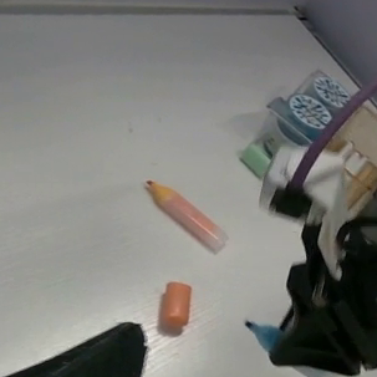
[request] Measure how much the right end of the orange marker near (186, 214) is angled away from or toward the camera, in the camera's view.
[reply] 11 degrees toward
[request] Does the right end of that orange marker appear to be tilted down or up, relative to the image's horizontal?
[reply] Down
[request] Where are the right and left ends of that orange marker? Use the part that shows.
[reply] (224, 245) and (147, 182)
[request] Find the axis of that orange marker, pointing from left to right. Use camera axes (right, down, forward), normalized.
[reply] [0.76, 0.62, -0.22]
